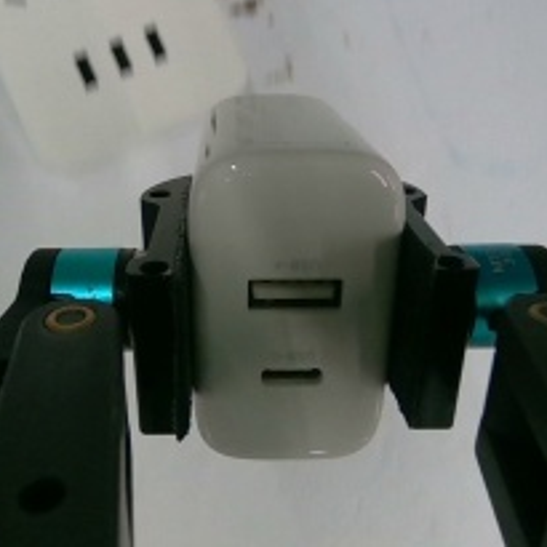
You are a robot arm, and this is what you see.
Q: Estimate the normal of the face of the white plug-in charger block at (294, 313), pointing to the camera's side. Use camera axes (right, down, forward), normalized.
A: (0.10, 0.37, -0.92)
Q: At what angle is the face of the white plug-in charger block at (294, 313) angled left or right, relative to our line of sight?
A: 9 deg right.
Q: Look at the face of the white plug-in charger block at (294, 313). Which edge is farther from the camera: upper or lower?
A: The lower edge.
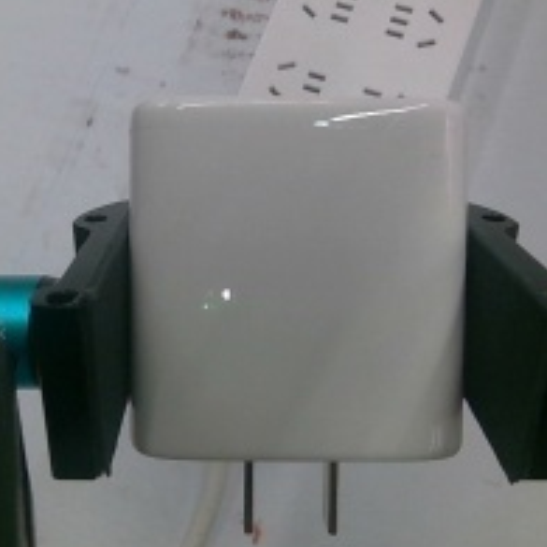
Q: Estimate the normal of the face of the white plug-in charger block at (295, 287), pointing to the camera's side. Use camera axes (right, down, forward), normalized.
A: (0.02, 0.09, -1.00)
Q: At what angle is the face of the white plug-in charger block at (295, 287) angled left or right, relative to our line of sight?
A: 3 deg right.
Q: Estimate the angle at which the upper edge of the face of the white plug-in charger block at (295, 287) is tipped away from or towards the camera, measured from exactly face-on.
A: 7 deg towards the camera.
